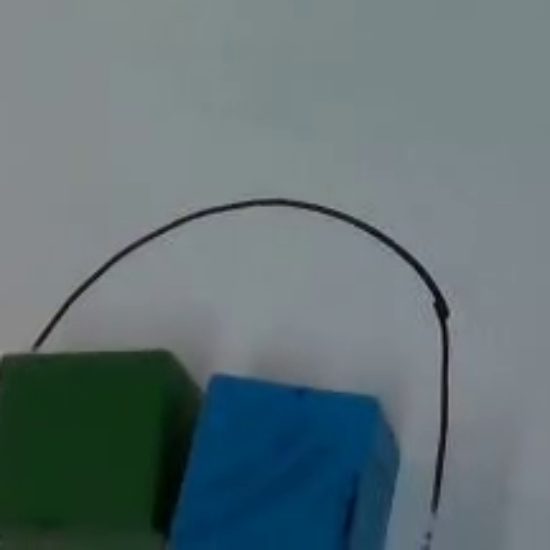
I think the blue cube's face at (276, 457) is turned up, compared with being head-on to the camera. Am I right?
yes
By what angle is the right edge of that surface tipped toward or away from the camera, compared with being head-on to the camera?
toward the camera by 11°
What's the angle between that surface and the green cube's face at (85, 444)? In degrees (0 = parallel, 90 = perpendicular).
1°
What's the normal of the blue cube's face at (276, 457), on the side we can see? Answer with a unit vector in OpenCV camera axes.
(-0.19, -0.36, -0.91)
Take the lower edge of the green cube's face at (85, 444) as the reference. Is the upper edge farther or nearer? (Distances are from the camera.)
farther
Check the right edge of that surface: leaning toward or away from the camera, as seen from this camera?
toward the camera
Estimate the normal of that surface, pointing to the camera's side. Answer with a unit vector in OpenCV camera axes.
(-0.18, -0.34, -0.92)
